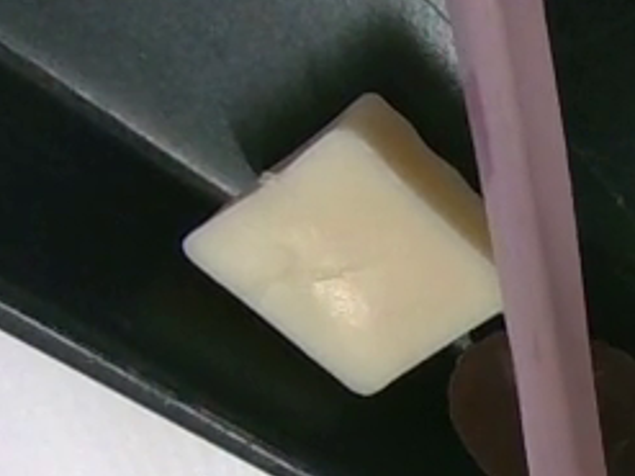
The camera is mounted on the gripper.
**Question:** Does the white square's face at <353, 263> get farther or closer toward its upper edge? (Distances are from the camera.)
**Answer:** closer

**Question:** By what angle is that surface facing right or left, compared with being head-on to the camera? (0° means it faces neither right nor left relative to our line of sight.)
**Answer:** left by 10°

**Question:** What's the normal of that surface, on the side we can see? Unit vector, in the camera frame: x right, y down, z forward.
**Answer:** [-0.18, 0.52, -0.84]

